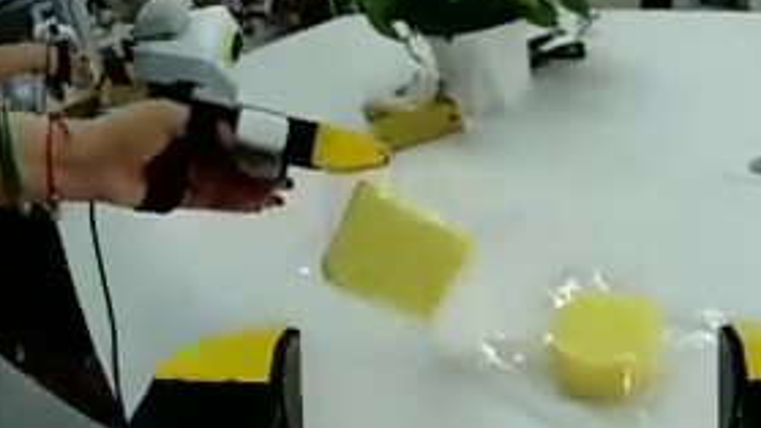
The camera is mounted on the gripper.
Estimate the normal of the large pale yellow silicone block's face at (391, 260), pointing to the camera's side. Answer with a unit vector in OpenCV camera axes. (-0.05, -0.03, -1.00)
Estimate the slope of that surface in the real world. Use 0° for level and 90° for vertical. 59 deg
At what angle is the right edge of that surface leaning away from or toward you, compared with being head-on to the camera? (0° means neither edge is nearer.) 2 deg toward
